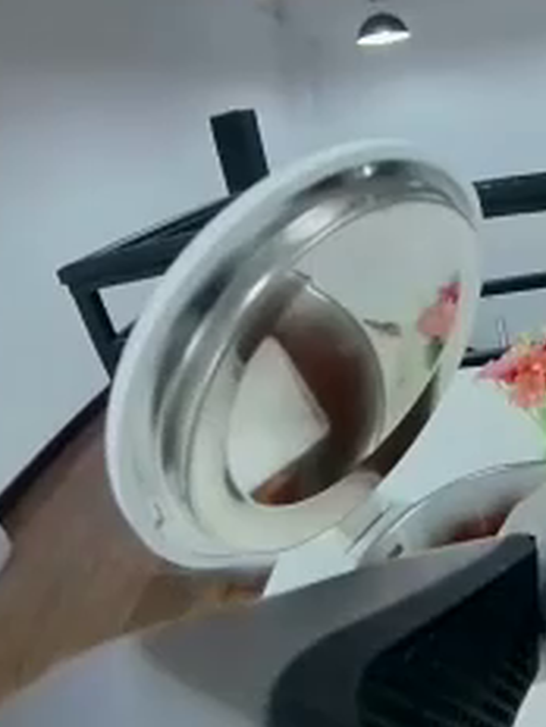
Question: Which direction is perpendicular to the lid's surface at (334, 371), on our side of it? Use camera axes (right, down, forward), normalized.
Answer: (0.55, 0.50, -0.67)

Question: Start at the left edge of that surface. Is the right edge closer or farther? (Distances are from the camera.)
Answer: Farther.

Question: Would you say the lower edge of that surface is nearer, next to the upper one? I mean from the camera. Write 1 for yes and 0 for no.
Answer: 0

